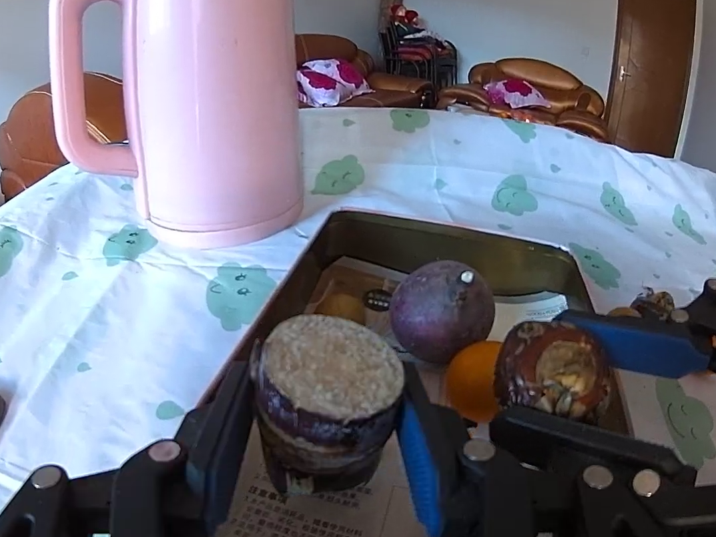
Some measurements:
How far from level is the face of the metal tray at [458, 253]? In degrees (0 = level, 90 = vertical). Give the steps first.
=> Normal (right, down, forward): [-0.26, 0.58, -0.77]
Up: [0.04, -0.84, -0.55]
Result: 86°
